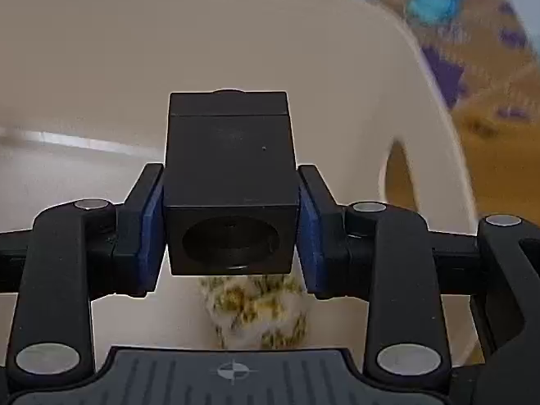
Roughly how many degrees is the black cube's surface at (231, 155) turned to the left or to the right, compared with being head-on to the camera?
Right by 2 degrees.
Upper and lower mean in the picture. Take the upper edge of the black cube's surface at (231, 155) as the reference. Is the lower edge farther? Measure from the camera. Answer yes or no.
No.
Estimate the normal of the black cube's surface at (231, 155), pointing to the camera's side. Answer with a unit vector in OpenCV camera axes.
[0.06, -0.64, -0.76]
